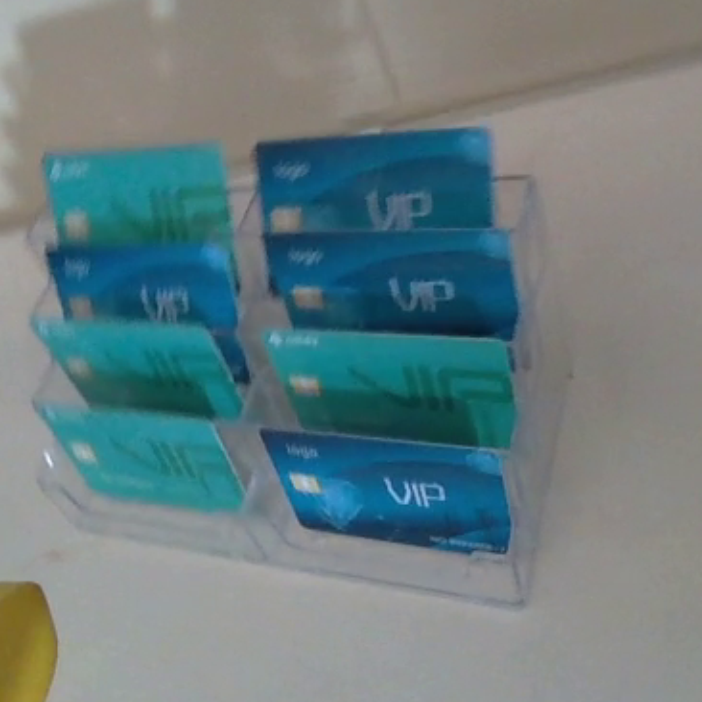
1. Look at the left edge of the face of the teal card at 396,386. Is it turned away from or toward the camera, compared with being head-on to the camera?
Away.
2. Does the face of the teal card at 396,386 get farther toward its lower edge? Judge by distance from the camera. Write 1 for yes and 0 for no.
1
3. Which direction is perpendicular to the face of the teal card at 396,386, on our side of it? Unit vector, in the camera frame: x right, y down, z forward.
x=-0.38, y=0.63, z=-0.68
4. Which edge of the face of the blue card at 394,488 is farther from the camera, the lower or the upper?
Lower.
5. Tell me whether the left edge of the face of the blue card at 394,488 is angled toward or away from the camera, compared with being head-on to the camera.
Away.
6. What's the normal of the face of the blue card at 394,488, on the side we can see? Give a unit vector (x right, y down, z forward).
x=-0.39, y=0.61, z=-0.69
